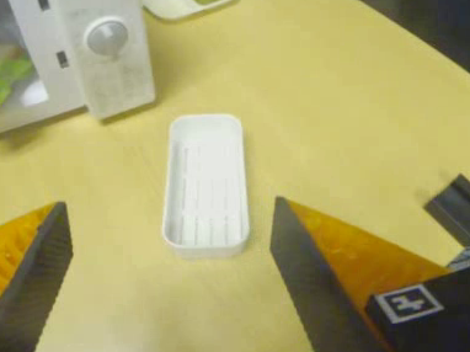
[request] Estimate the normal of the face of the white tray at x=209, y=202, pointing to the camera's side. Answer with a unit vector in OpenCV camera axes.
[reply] [-0.04, -0.44, -0.90]
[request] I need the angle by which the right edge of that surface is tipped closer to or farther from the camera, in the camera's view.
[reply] Closer by 5°
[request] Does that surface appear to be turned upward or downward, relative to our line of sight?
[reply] Up
